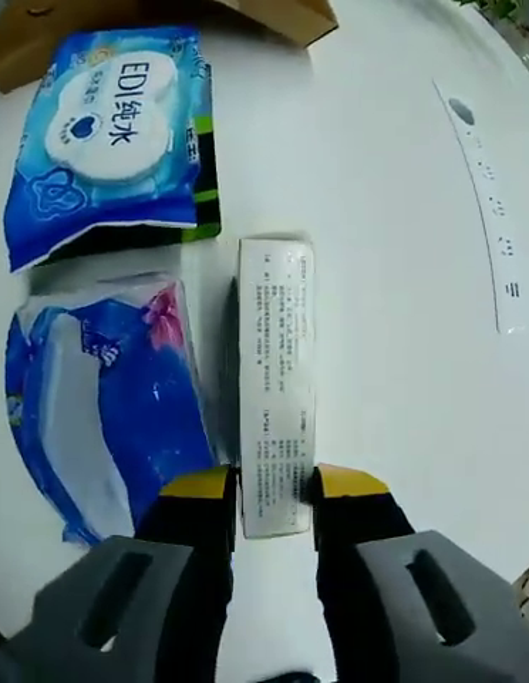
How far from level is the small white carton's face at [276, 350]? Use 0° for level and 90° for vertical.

4 degrees

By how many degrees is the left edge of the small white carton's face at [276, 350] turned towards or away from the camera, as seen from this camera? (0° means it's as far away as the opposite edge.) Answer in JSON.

{"direction": "towards", "degrees": 9}

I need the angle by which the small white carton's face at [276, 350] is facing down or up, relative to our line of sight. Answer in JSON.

{"direction": "down", "degrees": 2}

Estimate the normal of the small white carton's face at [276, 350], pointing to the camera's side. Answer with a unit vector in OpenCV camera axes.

[0.11, 0.00, -0.99]

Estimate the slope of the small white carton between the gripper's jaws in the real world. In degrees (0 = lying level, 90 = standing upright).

0 degrees

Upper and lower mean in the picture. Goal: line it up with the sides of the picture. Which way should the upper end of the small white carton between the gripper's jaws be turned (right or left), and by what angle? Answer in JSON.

{"turn": "none", "degrees": 0}

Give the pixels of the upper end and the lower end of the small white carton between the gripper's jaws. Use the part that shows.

[276, 238] and [275, 537]

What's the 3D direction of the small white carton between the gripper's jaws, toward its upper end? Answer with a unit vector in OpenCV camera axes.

[0.00, -1.00, 0.00]

